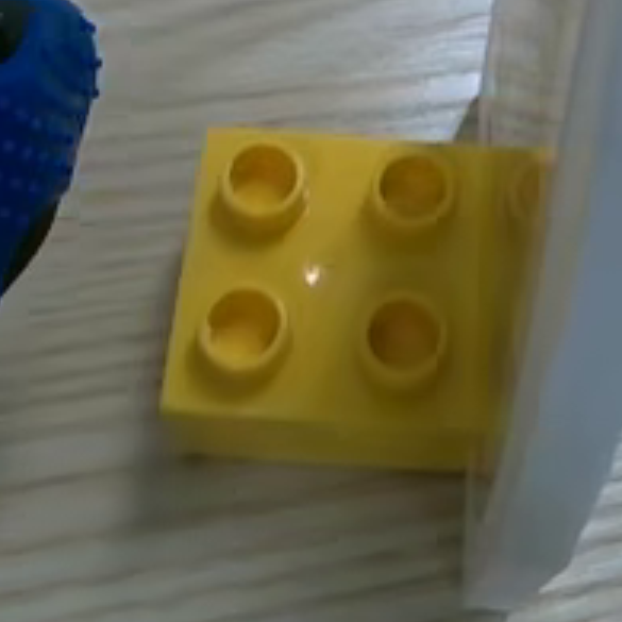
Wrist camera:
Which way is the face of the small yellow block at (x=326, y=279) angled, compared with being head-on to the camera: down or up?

Up.

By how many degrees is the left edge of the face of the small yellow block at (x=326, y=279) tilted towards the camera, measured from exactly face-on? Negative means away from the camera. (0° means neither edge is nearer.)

0

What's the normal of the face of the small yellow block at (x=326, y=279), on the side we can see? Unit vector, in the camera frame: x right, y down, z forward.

(-0.02, -0.29, -0.96)

